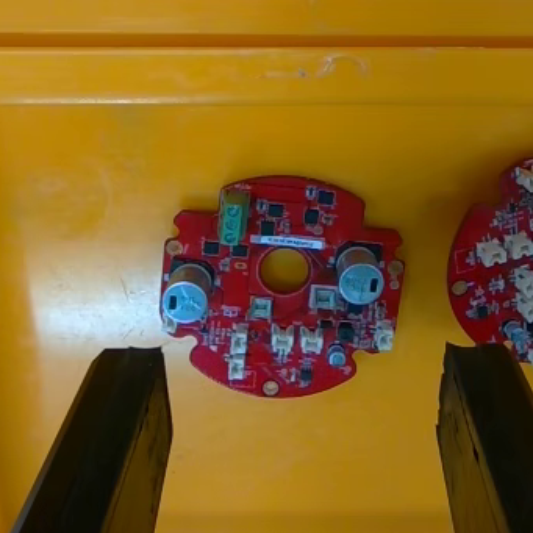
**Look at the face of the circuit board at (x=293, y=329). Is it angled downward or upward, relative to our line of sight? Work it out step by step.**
Normal (right, down, forward): x=-0.03, y=0.44, z=-0.90
Result: downward

